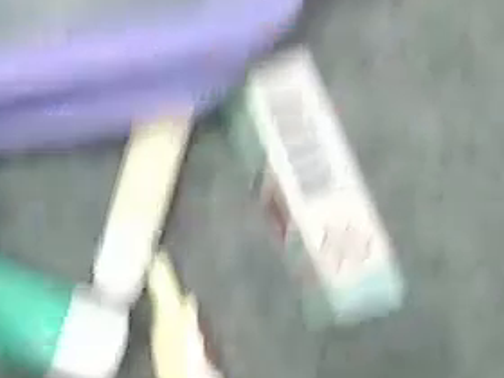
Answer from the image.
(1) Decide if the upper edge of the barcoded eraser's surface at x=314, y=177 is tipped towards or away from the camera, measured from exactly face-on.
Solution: away
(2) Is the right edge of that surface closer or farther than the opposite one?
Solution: farther
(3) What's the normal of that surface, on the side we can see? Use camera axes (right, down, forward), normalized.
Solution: [0.30, -0.32, -0.90]
